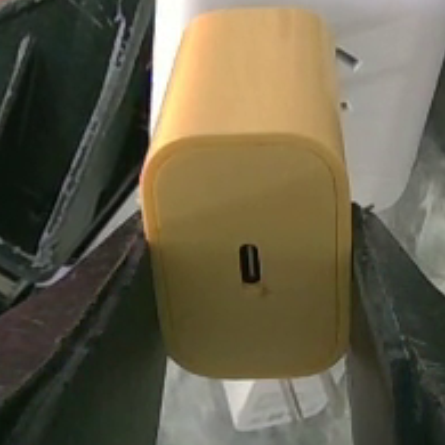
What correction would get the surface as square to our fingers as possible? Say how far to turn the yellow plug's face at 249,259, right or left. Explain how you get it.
Normal (right, down, forward): [-0.10, 0.51, -0.86]
Fingers: [0.05, -0.84, 0.54]
Result: turn it right by 1 degree
